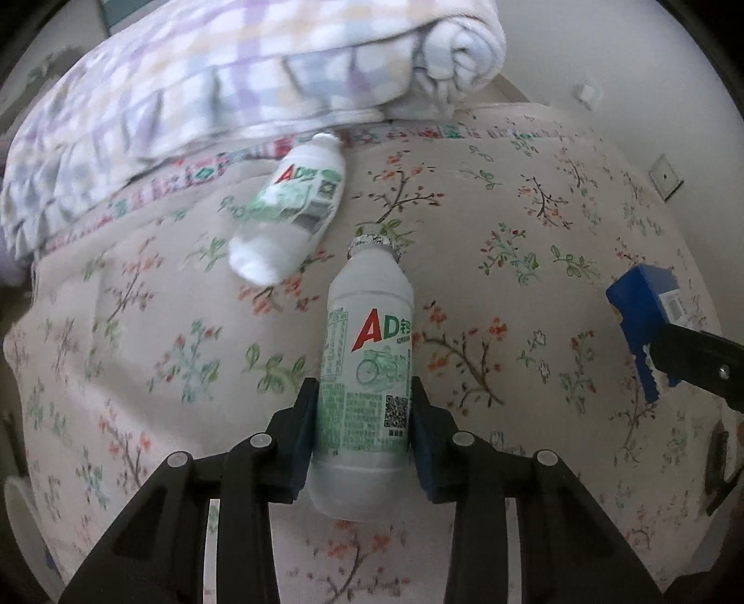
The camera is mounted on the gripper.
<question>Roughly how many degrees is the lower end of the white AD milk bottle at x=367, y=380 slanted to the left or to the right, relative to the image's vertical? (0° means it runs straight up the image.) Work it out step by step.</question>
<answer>Ends: lower x=356, y=520; upper x=377, y=238
Result: left by 4°</answer>
